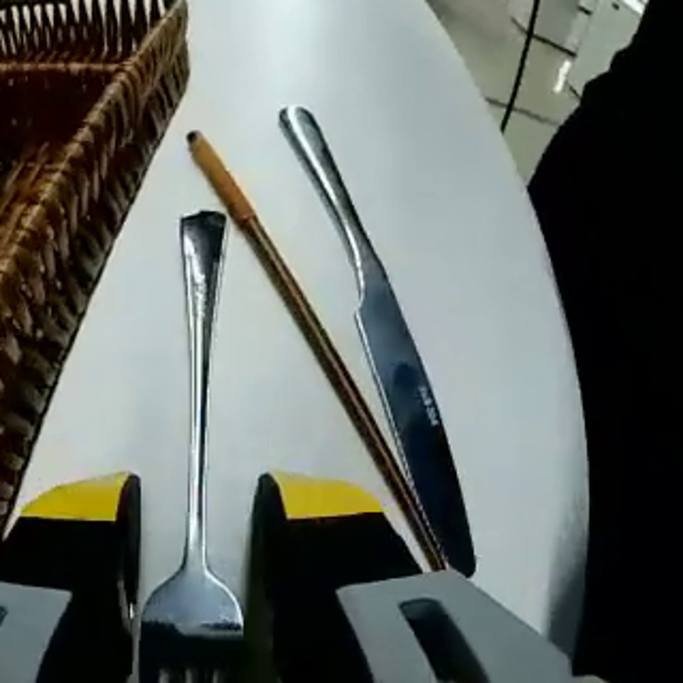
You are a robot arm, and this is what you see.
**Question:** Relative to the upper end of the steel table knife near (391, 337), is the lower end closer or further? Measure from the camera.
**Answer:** Closer.

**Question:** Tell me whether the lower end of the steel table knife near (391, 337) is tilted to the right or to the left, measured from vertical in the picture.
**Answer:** Right.

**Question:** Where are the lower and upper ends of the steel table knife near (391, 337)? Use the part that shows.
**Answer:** (455, 578) and (290, 107)

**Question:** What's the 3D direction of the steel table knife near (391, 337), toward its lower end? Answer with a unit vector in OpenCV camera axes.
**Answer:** (0.28, 0.88, -0.38)

